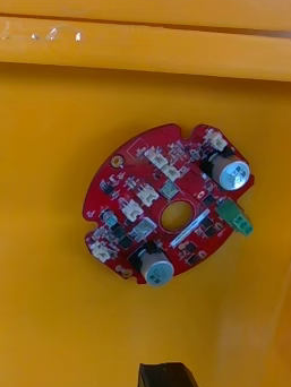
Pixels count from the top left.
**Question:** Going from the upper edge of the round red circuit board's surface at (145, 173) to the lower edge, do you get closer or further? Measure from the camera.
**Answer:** further

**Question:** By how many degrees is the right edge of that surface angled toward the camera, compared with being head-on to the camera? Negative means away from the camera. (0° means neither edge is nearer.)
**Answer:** -21

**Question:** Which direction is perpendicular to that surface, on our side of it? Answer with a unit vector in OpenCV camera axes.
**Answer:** [0.34, 0.41, -0.85]

